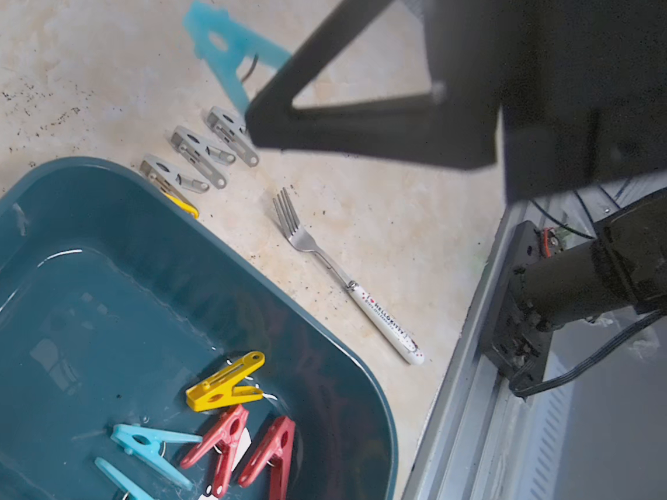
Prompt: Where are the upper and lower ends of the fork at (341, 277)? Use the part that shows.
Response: (268, 203) and (424, 361)

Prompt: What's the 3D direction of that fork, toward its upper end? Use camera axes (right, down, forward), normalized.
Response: (-0.68, -0.71, -0.19)

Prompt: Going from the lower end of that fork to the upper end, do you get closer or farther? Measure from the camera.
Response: Closer

